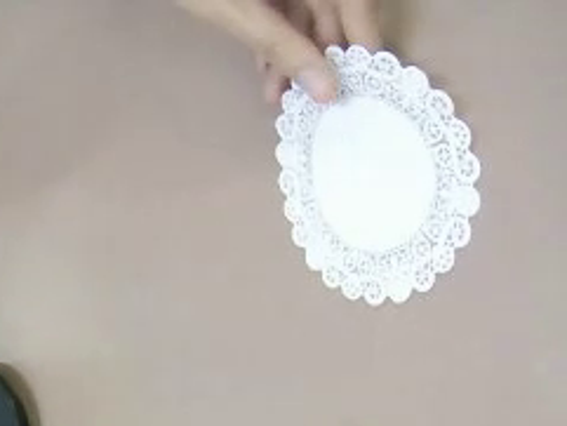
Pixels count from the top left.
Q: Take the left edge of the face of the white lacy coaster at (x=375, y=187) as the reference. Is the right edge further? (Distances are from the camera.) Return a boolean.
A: false
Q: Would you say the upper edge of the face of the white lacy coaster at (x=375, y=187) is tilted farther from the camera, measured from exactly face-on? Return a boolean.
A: true
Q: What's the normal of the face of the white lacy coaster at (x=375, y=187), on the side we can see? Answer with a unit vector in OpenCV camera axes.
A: (-0.68, -0.13, -0.72)
